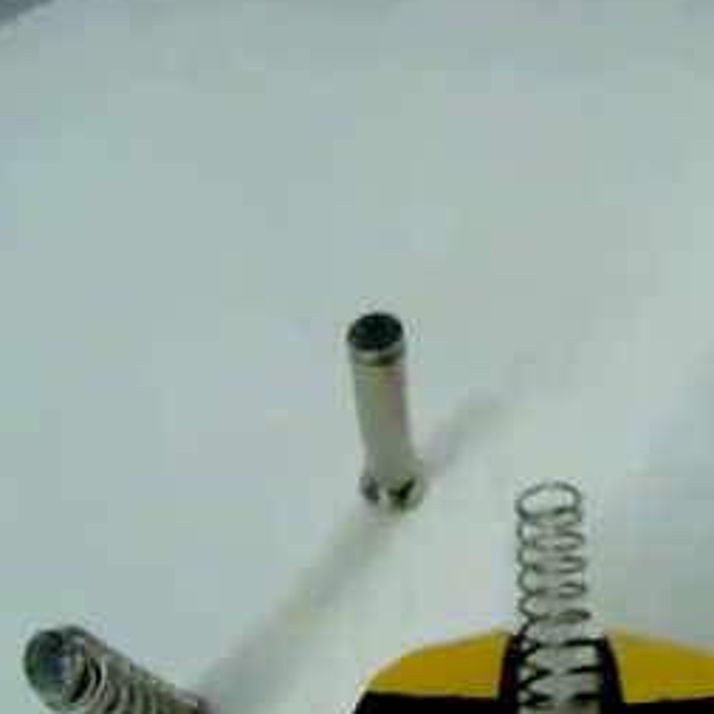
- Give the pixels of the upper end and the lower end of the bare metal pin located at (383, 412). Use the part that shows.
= (376, 313) and (393, 510)
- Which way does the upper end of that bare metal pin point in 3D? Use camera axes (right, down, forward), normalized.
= x=-0.07, y=-0.66, z=-0.74
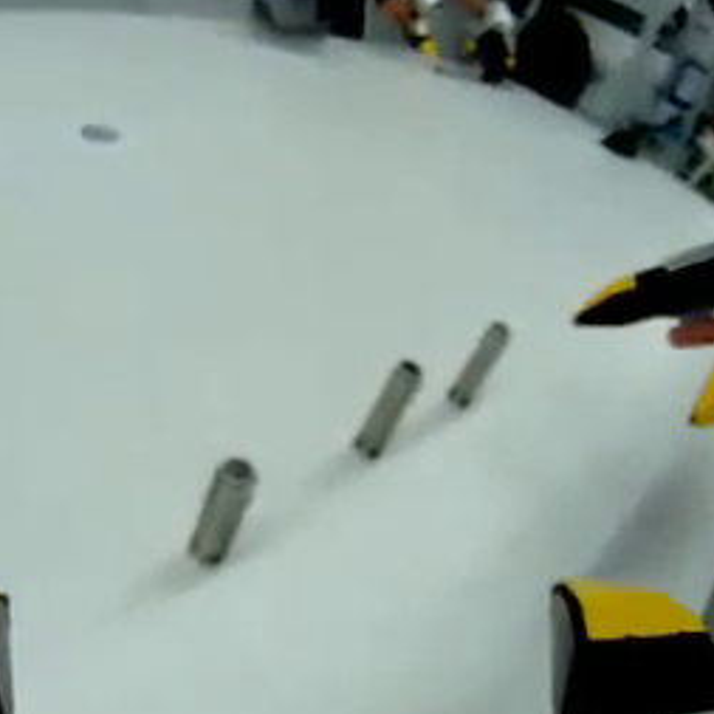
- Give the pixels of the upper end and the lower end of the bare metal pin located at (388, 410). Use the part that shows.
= (412, 363) and (363, 456)
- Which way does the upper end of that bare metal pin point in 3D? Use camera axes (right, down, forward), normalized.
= x=0.33, y=-0.74, z=-0.59
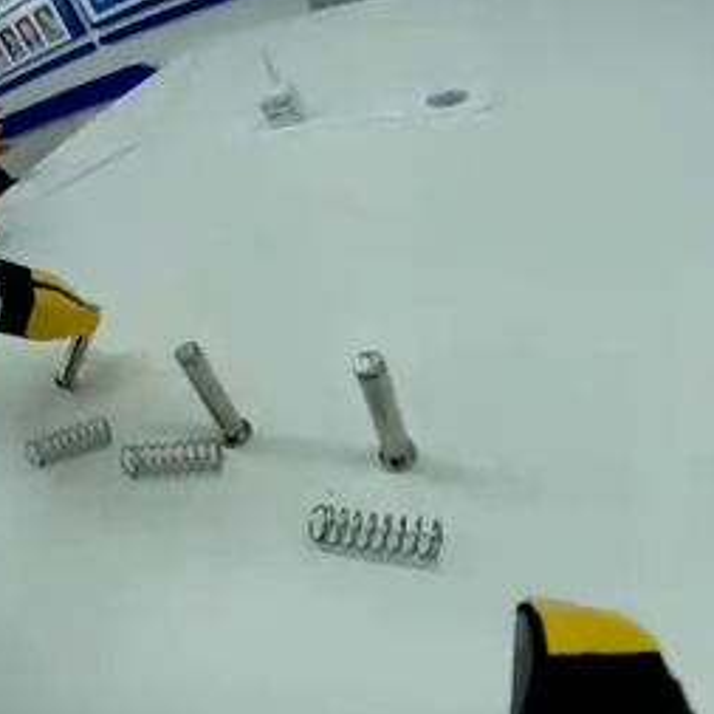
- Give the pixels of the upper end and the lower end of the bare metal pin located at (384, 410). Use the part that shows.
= (364, 351) and (403, 470)
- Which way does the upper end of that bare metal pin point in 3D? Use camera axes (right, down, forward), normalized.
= x=-0.26, y=-0.70, z=-0.66
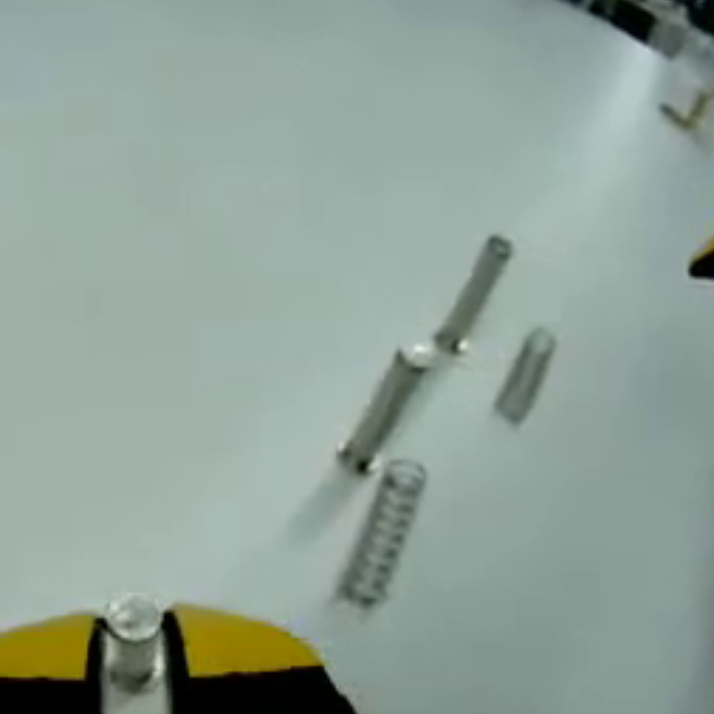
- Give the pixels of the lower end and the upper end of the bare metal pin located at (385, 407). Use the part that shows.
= (349, 468) and (419, 345)
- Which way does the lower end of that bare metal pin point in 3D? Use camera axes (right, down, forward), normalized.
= x=-0.30, y=0.65, z=0.69
